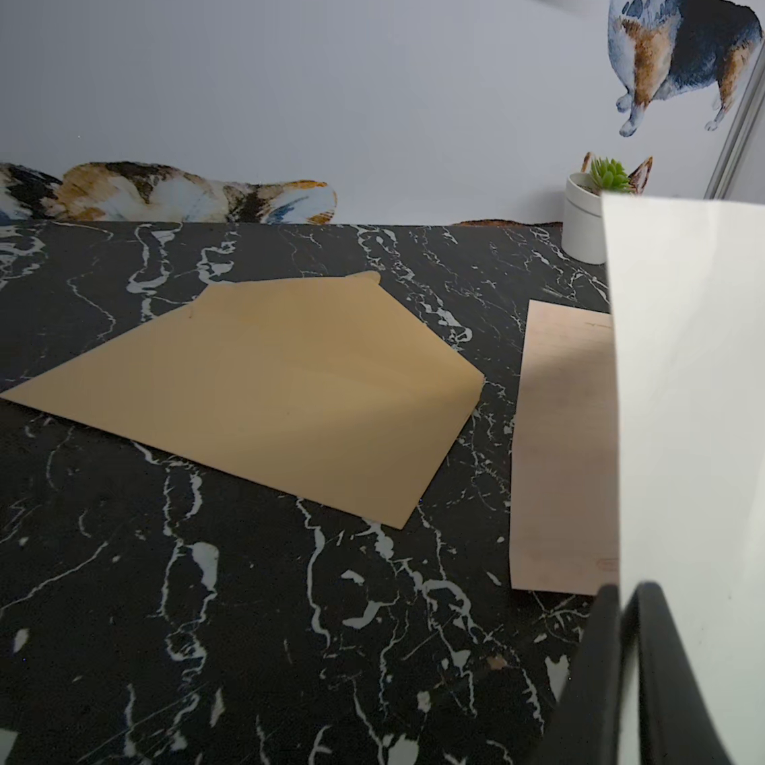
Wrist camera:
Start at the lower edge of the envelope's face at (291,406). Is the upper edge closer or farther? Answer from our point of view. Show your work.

Normal (right, down, forward): [0.01, -0.75, -0.66]
Result: Farther.

